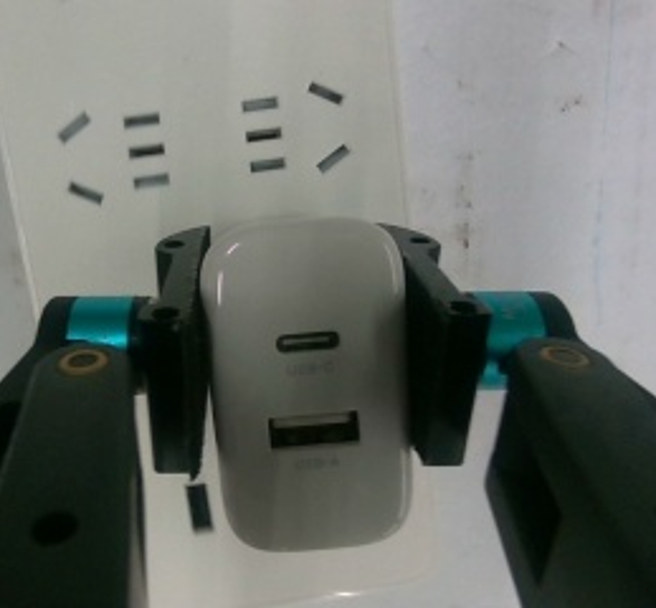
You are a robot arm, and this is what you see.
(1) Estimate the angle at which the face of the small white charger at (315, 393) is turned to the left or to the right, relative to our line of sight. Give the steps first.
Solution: Normal (right, down, forward): x=0.14, y=0.17, z=-0.97
Result: 7 degrees to the right
